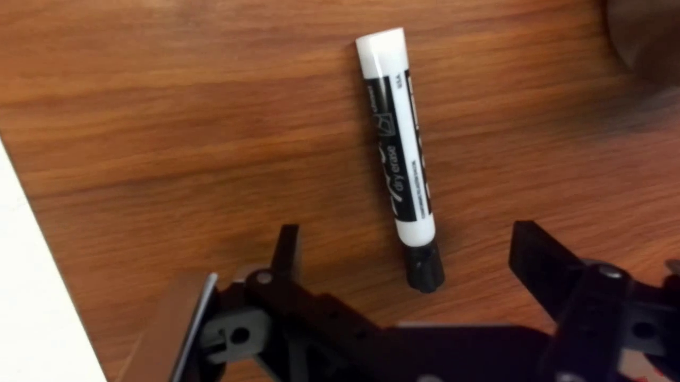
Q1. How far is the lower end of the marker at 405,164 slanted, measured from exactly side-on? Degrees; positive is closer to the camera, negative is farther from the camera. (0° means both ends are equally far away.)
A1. -21

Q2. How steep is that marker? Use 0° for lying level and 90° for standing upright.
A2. 1 degree

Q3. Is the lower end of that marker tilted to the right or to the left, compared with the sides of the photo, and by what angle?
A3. right by 11 degrees

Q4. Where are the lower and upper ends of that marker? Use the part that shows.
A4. 429,292 and 380,31

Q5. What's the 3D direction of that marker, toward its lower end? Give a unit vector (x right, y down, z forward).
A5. x=0.24, y=0.91, z=0.35

